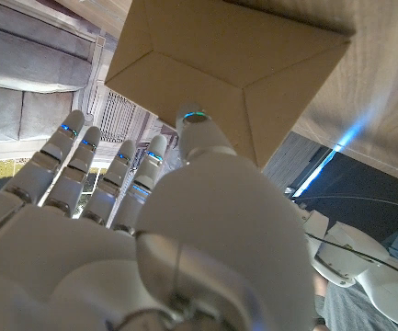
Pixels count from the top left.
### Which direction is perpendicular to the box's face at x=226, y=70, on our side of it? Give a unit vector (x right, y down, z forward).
x=-0.13, y=0.13, z=-0.98

